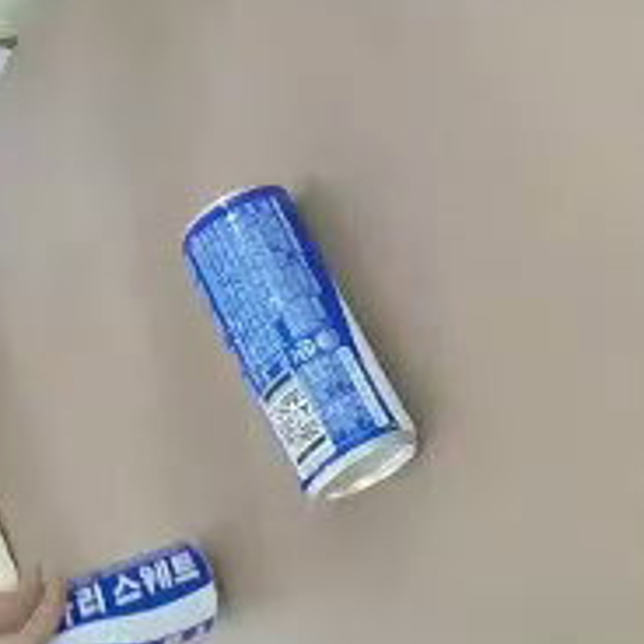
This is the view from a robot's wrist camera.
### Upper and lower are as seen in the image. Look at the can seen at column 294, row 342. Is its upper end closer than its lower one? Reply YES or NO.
NO

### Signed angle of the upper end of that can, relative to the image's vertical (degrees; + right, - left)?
-26

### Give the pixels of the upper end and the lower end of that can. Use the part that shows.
column 224, row 196 and column 369, row 487

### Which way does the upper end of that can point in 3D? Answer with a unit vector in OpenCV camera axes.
[-0.44, -0.82, 0.36]

